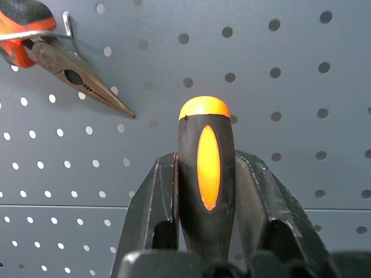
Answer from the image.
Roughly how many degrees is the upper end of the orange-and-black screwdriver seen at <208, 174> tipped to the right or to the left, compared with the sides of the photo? 2° left.
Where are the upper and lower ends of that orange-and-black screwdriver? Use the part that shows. <204, 96> and <211, 261>
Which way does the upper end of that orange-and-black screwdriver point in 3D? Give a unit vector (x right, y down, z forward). [-0.02, -0.98, 0.18]
